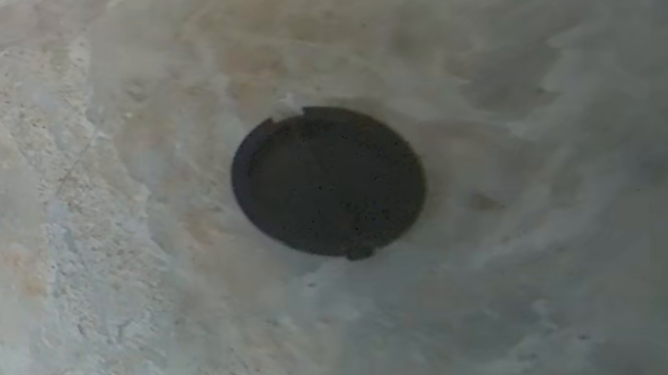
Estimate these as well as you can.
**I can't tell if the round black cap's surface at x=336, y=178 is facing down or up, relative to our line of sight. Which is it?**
Up.

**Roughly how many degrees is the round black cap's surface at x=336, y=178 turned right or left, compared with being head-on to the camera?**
Left by 5°.

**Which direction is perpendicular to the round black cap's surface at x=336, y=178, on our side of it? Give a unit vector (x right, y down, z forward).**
x=-0.09, y=-0.27, z=-0.96

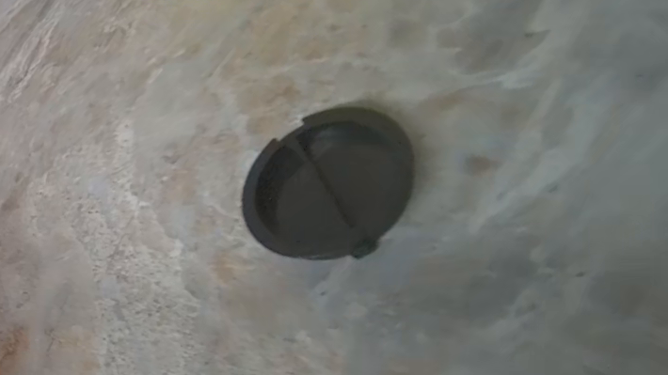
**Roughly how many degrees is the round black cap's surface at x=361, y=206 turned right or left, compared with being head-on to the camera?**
Left by 23°.

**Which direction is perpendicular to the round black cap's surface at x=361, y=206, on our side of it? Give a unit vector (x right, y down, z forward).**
x=-0.38, y=-0.41, z=-0.83

